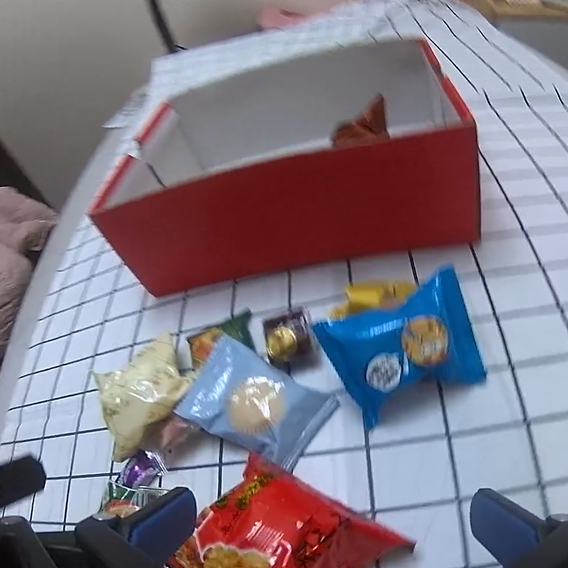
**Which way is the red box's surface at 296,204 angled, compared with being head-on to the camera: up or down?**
Down

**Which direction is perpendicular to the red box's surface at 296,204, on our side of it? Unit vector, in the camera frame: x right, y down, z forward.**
(-0.06, 0.79, -0.61)

